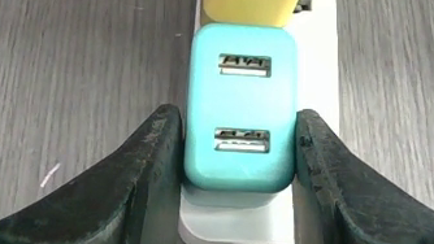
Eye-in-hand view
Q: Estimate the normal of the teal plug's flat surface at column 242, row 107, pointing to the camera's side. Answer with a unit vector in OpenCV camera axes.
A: x=0.05, y=-0.19, z=-0.98
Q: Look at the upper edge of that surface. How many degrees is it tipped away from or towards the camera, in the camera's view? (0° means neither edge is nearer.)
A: Away by 12°.
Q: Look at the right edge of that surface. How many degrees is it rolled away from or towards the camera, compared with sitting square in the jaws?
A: Away by 6°.
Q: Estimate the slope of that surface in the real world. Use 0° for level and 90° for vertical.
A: 7°.
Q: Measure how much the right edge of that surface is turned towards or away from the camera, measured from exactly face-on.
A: Away by 6°.
